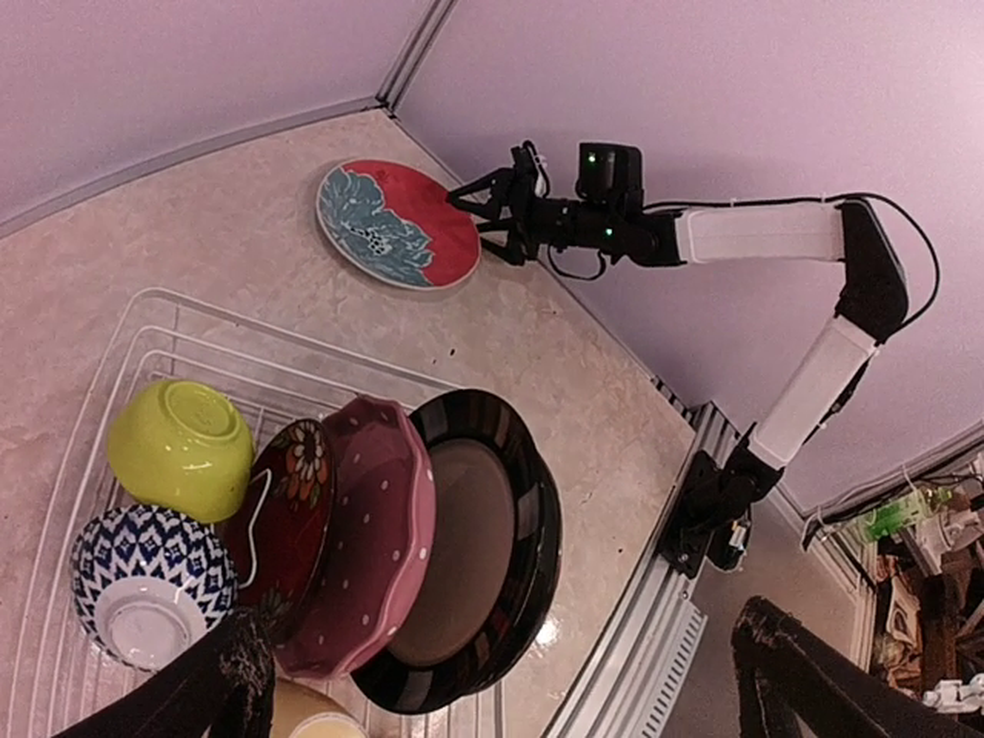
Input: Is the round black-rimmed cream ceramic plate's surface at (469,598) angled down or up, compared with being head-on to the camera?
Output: up
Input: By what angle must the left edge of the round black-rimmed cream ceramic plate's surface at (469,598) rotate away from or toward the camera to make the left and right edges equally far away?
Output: turn it 50 degrees toward the camera
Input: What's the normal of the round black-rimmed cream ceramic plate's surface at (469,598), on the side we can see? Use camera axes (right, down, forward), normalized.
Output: x=-0.72, y=-0.48, z=-0.50
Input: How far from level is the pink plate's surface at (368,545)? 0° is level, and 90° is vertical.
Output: 66 degrees
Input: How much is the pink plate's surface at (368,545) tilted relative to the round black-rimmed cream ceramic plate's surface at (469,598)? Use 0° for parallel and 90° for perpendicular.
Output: 13 degrees
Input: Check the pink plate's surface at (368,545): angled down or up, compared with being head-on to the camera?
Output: up
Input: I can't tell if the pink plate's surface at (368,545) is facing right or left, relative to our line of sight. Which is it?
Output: left
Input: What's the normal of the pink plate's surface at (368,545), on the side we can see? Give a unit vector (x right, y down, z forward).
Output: x=-0.59, y=-0.43, z=-0.68
